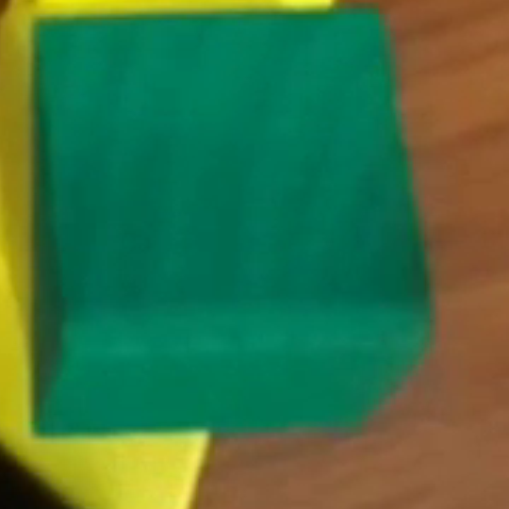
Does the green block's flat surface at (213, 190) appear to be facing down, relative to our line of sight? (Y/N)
N

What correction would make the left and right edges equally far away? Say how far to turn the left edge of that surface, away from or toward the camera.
turn it away from the camera by 7 degrees

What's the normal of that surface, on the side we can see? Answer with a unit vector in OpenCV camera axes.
[0.13, -0.45, -0.89]

